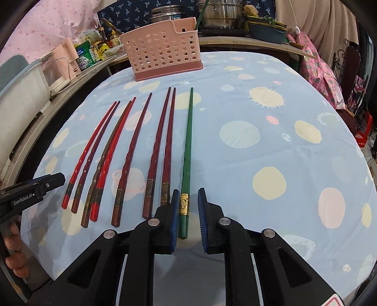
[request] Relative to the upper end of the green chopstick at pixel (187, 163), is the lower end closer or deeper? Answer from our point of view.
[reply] Closer
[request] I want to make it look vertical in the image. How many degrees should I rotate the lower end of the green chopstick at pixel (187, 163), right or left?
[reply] Turn it 4° right
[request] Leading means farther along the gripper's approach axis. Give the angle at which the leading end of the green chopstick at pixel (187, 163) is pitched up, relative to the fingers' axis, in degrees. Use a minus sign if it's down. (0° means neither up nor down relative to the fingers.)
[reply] 38
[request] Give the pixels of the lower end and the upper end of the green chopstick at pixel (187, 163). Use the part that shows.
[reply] (182, 239) and (192, 87)
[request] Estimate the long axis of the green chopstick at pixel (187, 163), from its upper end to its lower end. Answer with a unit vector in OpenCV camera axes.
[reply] (-0.05, 0.78, -0.63)
